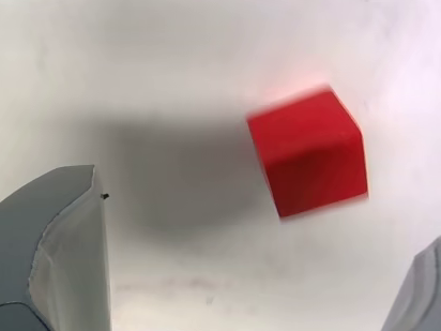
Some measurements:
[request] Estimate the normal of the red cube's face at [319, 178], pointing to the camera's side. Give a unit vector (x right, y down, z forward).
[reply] [0.13, 0.53, -0.84]
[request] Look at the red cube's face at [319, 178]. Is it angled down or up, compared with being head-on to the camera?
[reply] Down.
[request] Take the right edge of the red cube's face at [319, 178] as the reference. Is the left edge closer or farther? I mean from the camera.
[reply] Closer.
